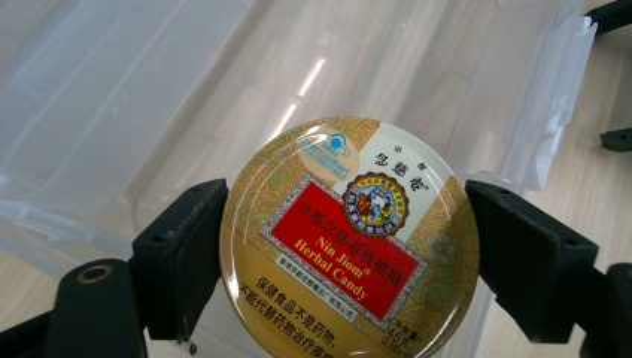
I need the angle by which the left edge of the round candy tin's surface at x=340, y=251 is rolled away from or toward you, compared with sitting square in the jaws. 1 deg toward.
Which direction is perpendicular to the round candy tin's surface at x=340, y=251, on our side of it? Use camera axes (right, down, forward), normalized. (0.03, -0.15, -0.99)
